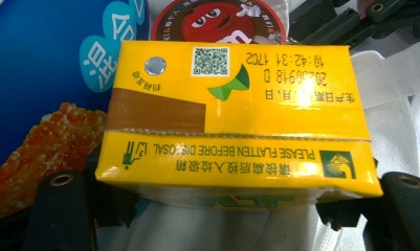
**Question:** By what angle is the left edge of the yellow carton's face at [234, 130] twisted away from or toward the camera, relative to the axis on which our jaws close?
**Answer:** 2 degrees away from the camera

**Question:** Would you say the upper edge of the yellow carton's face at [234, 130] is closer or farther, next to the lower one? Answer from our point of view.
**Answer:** farther

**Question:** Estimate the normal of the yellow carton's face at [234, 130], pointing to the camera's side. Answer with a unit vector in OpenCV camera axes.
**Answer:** [0.02, -0.32, -0.95]

